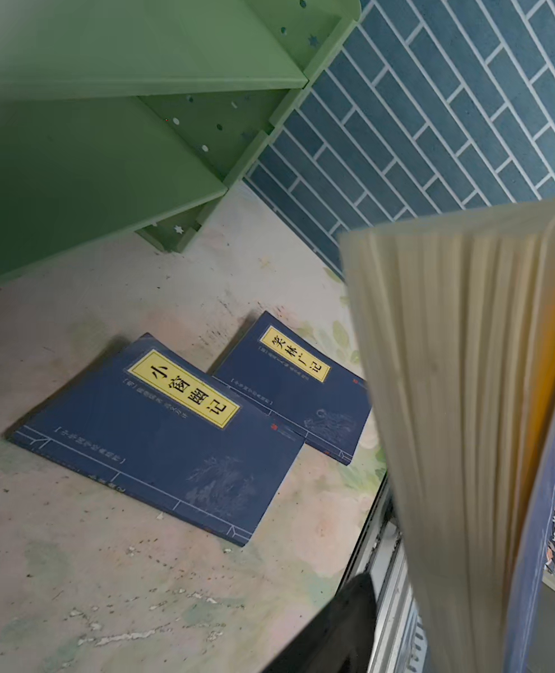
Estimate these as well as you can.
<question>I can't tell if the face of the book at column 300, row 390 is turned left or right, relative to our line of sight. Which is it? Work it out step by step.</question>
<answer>Normal (right, down, forward): [0.45, -0.51, -0.73]
Result: right</answer>
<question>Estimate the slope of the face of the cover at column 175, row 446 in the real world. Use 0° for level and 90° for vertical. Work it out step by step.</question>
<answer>Normal (right, down, forward): [0.45, -0.50, -0.74]
Up: [0.48, -0.55, -0.68]
Result: 5 degrees</answer>
